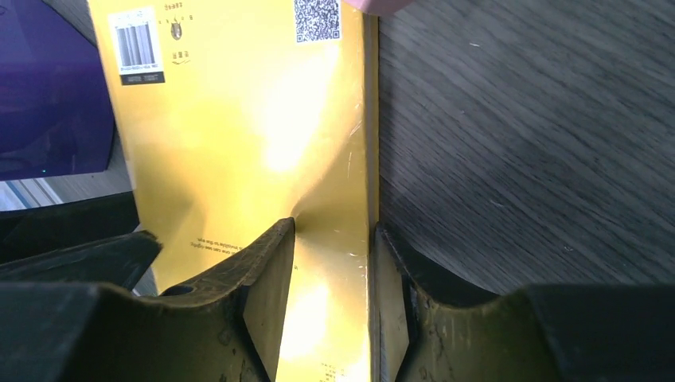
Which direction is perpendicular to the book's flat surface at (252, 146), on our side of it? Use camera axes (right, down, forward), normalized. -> [-0.42, 0.30, -0.86]
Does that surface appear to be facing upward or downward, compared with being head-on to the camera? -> down
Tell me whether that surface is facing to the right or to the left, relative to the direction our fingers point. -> left
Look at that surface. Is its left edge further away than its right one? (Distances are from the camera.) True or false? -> true
